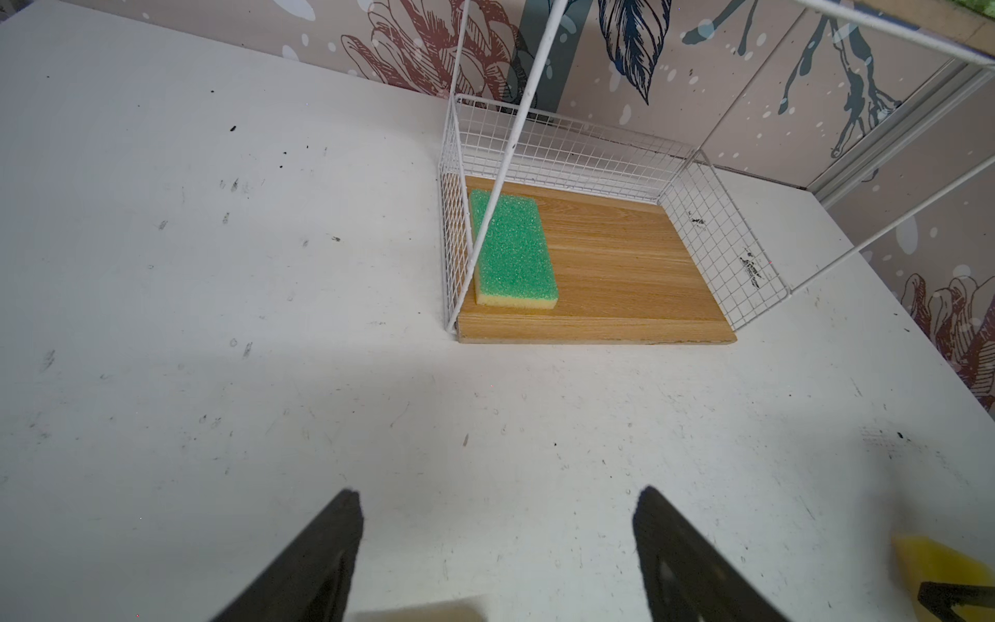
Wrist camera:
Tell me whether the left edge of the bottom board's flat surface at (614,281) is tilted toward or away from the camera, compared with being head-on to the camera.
toward the camera
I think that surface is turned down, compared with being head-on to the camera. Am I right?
no
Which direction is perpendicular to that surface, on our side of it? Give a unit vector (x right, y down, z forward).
[0.28, -0.56, -0.78]
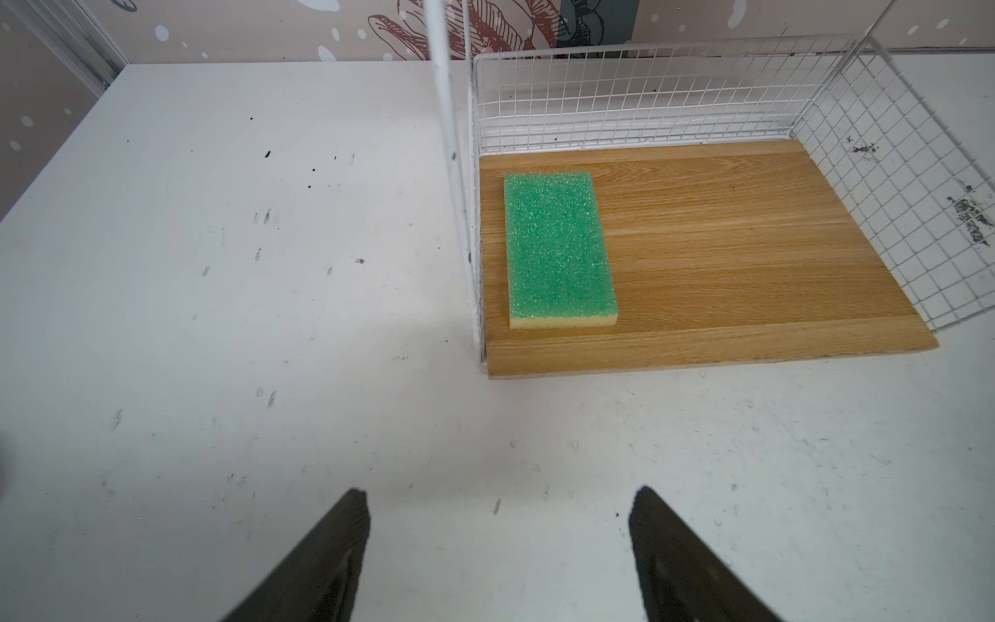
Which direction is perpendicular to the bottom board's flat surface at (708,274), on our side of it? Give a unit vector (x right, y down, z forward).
[-0.01, -0.48, -0.88]
